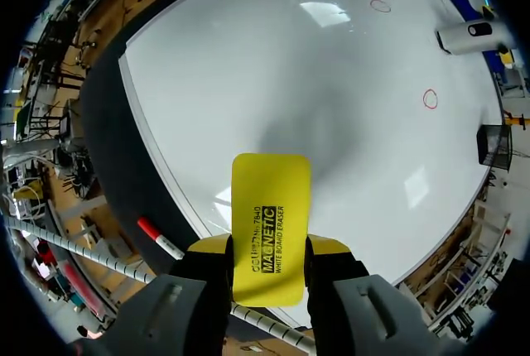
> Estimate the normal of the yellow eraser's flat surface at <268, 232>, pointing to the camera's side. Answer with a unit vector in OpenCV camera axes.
[-0.03, -0.02, -1.00]
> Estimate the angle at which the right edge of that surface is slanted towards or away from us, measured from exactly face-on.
Towards by 1 deg
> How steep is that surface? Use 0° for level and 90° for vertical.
14 deg
